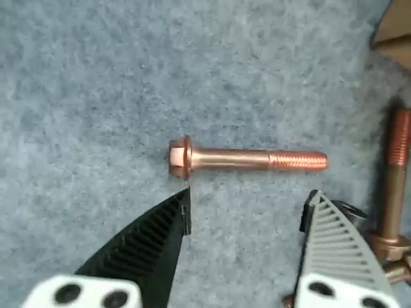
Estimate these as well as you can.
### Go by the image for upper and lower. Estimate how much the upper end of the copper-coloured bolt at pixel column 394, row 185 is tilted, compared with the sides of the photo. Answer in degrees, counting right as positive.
7

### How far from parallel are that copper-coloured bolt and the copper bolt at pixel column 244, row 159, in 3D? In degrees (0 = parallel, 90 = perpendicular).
88 degrees

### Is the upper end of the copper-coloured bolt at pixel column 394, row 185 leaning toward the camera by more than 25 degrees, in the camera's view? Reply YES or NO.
NO

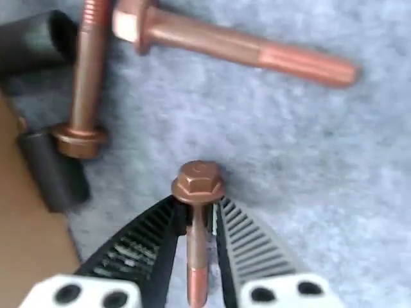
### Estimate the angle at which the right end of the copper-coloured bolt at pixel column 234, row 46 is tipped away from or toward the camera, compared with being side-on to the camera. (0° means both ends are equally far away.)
0 degrees

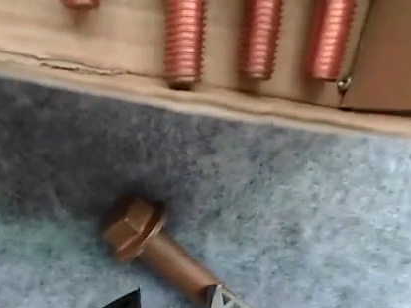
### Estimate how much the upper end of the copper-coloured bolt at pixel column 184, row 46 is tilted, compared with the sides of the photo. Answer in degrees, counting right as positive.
0

